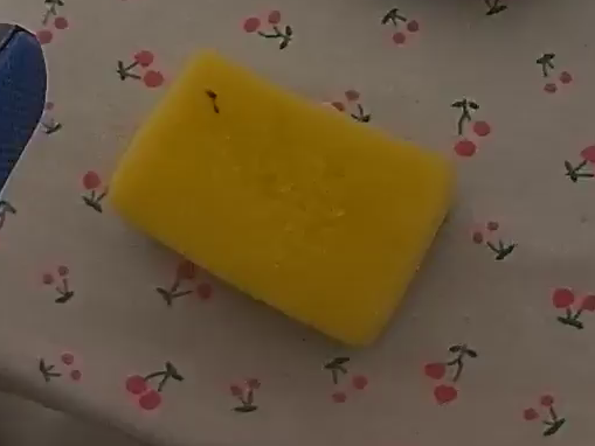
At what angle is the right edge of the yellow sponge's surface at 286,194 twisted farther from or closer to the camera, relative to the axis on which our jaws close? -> 5° closer.
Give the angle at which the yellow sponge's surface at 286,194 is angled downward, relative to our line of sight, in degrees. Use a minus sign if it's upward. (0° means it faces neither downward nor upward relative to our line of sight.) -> -9
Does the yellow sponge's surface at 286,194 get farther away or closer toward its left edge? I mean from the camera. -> Farther away.
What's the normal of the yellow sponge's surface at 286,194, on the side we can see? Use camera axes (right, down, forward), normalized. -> x=-0.15, y=-0.11, z=-0.98
